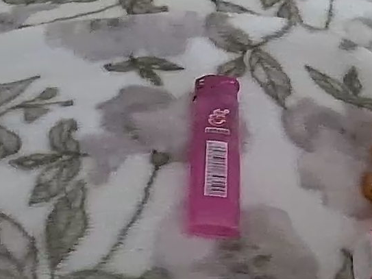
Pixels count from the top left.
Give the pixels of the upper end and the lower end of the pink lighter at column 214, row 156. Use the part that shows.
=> column 216, row 75 and column 211, row 237
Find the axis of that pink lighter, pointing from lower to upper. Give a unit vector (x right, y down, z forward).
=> (0.06, -0.78, 0.63)
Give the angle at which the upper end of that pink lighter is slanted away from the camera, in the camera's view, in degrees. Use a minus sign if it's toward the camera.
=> 38
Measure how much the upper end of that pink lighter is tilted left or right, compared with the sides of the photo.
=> 2° right
